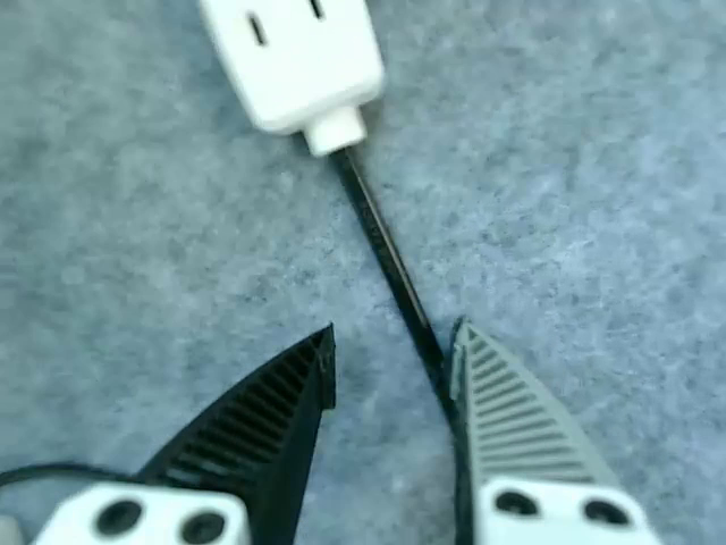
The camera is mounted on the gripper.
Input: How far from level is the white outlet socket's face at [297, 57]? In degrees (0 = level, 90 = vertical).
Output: 8°
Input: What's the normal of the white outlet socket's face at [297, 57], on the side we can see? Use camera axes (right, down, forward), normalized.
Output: (-0.01, 0.17, -0.99)
